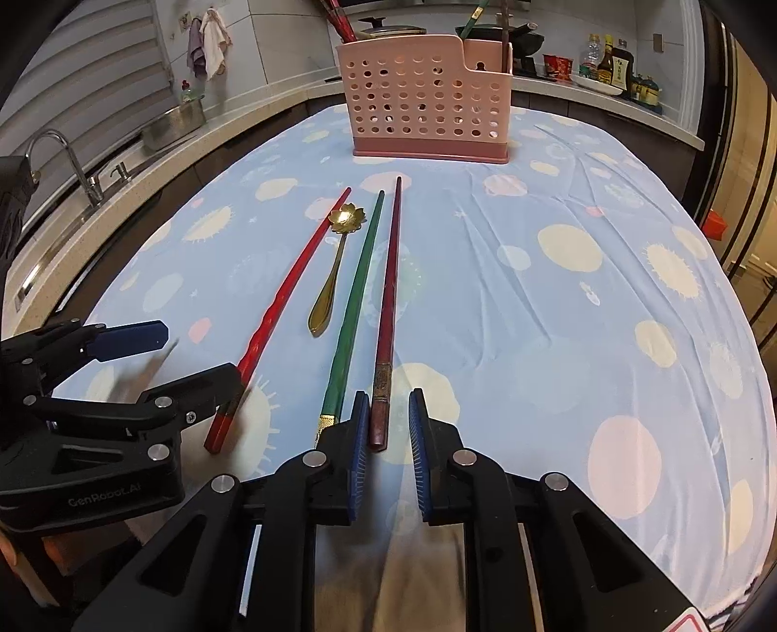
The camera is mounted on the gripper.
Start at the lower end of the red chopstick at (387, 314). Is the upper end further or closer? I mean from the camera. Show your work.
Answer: Ends: upper (399, 177); lower (376, 451)
Axis, lower to upper (right, down, forward): x=0.06, y=-0.76, z=0.64
Result: further
